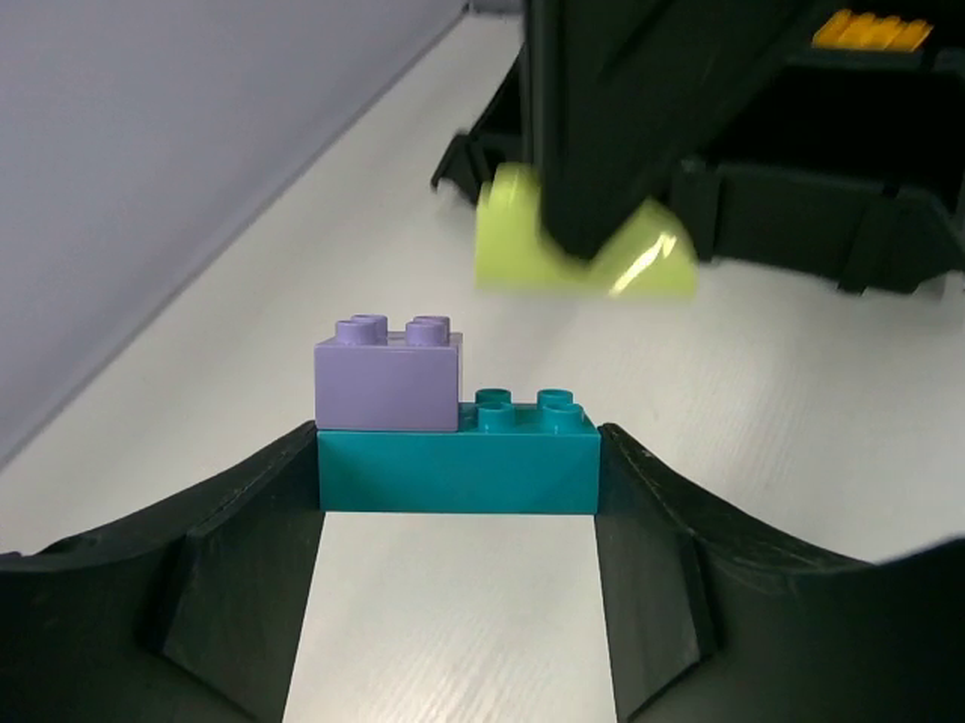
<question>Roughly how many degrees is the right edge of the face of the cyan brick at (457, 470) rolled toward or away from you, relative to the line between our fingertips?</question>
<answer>0 degrees.</answer>
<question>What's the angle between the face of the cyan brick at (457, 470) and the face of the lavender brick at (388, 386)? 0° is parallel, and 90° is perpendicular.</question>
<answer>1 degree.</answer>
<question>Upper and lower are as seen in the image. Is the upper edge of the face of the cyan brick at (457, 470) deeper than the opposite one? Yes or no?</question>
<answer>No.</answer>
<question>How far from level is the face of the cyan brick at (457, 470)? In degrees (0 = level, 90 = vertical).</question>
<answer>47 degrees.</answer>
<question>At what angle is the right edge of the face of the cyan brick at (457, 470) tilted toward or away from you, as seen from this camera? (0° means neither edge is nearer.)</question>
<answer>Toward me by 3 degrees.</answer>
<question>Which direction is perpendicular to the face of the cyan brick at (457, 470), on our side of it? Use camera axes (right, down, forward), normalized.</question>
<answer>[0.00, 0.17, -0.98]</answer>
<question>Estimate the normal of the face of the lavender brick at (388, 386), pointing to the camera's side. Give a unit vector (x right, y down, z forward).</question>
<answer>[-0.01, 0.17, -0.98]</answer>
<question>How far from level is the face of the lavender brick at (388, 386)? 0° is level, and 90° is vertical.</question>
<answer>47 degrees.</answer>
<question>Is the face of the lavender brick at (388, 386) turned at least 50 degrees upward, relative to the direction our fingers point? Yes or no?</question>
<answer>No.</answer>
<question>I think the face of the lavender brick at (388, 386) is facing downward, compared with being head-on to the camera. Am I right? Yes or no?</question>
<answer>Yes.</answer>
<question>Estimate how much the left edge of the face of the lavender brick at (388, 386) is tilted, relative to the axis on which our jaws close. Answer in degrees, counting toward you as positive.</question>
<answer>-1</answer>
